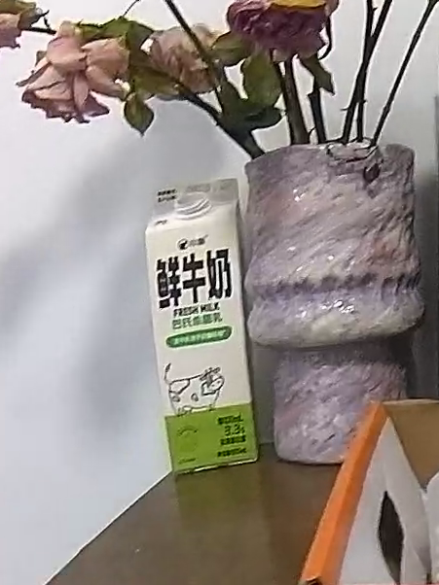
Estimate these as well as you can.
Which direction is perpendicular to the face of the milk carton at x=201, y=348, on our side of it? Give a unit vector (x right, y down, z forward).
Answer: [-0.11, 0.02, -0.99]
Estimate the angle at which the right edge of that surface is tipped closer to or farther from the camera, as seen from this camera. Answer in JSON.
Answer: {"direction": "closer", "degrees": 8}
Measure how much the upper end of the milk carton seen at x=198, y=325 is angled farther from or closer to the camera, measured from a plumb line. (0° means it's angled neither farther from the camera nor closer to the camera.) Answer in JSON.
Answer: {"direction": "farther", "degrees": 1}
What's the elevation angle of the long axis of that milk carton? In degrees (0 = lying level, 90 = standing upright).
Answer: 89°
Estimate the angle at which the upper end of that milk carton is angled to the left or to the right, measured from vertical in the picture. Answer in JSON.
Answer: {"direction": "left", "degrees": 4}
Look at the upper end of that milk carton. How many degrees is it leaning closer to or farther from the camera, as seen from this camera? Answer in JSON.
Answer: {"direction": "closer", "degrees": 2}
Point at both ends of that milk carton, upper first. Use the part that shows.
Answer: x=191, y=184 and x=212, y=467
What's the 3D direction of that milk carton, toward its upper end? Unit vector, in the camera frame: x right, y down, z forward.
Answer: [-0.10, -0.99, 0.00]
